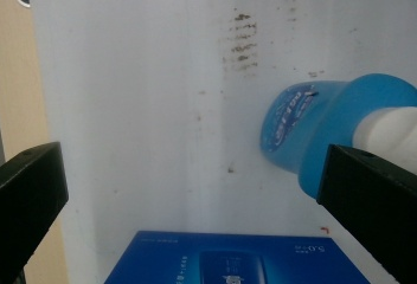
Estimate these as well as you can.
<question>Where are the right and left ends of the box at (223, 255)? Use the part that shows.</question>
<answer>(361, 257) and (108, 254)</answer>
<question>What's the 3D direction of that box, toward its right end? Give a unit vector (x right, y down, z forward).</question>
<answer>x=1.00, y=-0.03, z=0.05</answer>
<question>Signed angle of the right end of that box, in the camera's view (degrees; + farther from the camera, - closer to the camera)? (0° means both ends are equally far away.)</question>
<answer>6</answer>
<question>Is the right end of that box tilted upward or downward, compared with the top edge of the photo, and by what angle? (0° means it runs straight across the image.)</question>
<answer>1° downward</answer>
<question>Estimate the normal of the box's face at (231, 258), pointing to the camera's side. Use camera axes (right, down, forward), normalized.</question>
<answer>x=-0.02, y=-0.99, z=-0.14</answer>
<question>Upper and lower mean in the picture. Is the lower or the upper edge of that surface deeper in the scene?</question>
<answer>the upper edge</answer>
